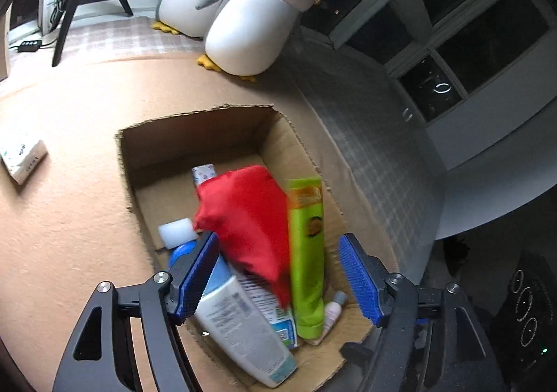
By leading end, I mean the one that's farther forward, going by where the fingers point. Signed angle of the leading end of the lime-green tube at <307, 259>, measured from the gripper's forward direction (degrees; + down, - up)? -71
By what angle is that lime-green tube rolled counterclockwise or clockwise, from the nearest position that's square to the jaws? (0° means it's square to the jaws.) Counterclockwise by 4 degrees.
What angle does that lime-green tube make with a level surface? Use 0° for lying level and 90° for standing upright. 19 degrees.
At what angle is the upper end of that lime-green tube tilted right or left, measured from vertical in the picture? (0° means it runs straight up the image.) Left by 2 degrees.
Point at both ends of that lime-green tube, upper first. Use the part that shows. <303, 178> and <309, 338>
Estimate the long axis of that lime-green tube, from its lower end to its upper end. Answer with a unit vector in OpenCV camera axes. x=-0.06, y=-1.00, z=-0.01
